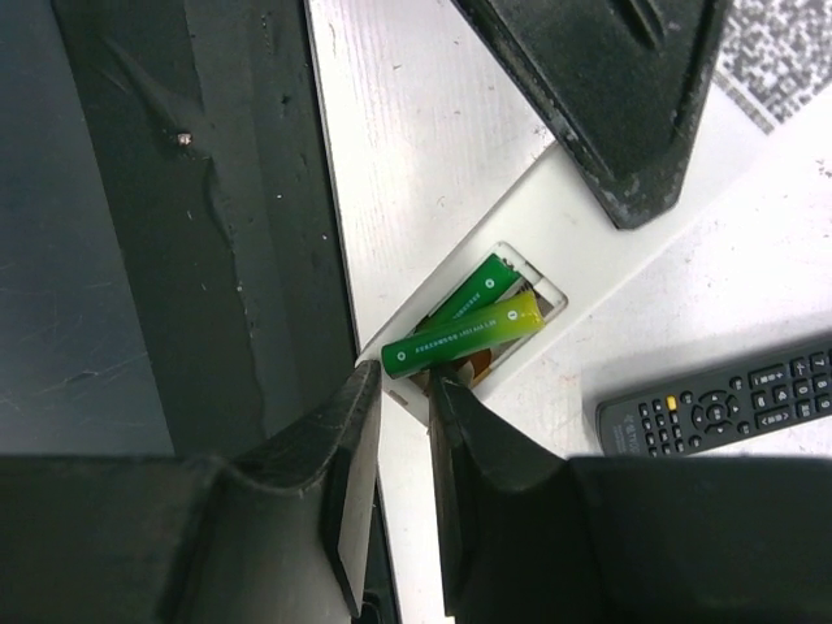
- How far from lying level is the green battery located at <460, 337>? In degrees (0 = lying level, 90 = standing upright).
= 9°
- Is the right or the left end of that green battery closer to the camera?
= Right
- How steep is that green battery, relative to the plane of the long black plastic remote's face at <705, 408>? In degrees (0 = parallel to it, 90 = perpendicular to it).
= 13°
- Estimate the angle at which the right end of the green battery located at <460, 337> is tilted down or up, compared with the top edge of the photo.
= Up by 20°
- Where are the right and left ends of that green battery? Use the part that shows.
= <539, 309> and <383, 364>
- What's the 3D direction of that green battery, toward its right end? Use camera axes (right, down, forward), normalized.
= [0.88, -0.34, -0.32]
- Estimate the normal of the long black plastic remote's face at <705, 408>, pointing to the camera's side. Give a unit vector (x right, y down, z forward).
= [-0.01, 0.24, -0.97]
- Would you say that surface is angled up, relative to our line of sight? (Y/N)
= N
